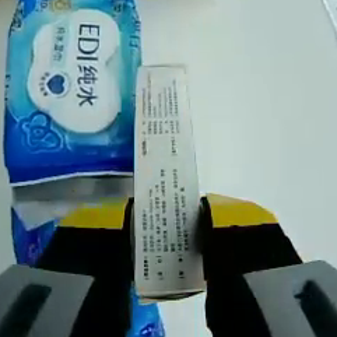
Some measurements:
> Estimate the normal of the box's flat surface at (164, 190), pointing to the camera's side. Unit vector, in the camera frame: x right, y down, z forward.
x=0.01, y=-0.34, z=-0.94
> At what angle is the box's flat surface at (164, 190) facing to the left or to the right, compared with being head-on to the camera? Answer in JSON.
{"direction": "none", "degrees": 0}
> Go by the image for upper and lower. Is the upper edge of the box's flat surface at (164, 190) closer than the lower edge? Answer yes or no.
no
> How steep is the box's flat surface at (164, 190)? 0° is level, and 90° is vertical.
15 degrees
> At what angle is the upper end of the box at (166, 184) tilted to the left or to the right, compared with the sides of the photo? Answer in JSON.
{"direction": "left", "degrees": 2}
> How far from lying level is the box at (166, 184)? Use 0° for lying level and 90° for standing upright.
14 degrees
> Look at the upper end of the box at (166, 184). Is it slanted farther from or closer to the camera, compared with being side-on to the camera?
farther
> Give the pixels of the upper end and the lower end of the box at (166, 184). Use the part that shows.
(161, 65) and (171, 300)
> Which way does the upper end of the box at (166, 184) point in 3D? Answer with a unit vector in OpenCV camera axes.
x=-0.04, y=-0.94, z=0.34
